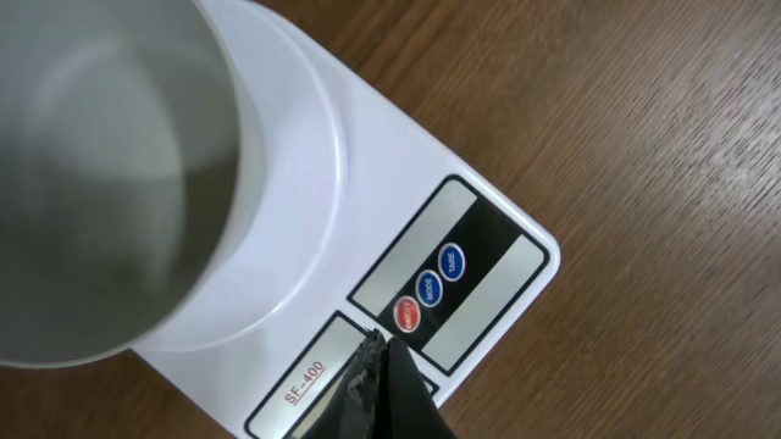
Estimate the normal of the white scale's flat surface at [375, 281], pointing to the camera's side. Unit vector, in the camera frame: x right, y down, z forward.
x=0.00, y=0.09, z=-1.00
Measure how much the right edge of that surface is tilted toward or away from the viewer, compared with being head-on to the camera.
toward by 2 degrees
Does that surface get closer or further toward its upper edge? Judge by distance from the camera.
closer
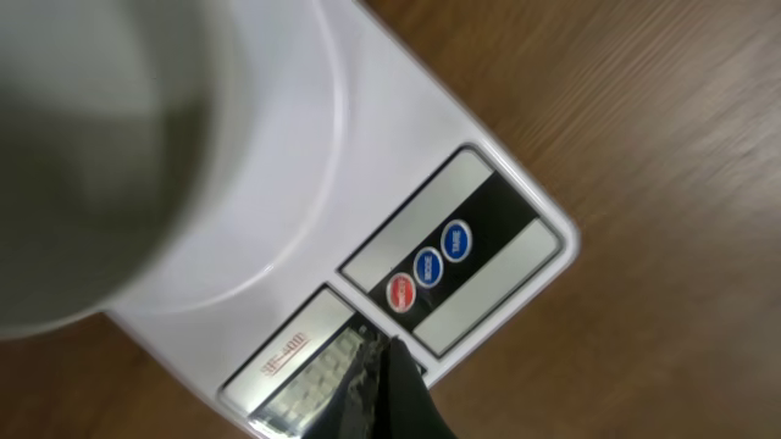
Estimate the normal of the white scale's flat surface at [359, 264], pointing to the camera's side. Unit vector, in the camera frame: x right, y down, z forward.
x=0.00, y=0.21, z=-0.98
